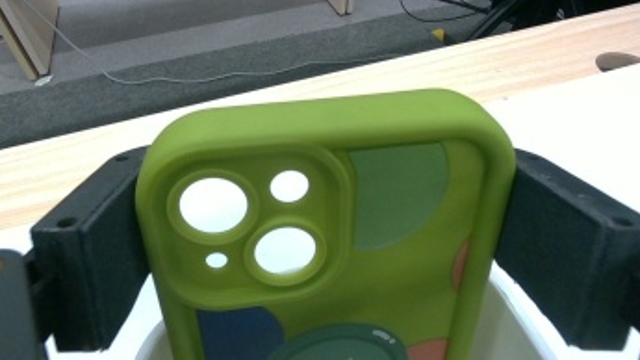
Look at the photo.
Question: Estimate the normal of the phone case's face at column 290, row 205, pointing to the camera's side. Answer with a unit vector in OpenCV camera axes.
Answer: [0.15, 0.48, -0.87]

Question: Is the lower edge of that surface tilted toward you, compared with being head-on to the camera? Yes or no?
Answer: No.

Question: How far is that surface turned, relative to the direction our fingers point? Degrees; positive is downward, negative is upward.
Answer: 5

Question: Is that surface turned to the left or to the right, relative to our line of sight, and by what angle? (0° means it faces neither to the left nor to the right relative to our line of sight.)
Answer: 6° to the right.

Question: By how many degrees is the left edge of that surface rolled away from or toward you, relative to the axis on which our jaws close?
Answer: 5° toward me.

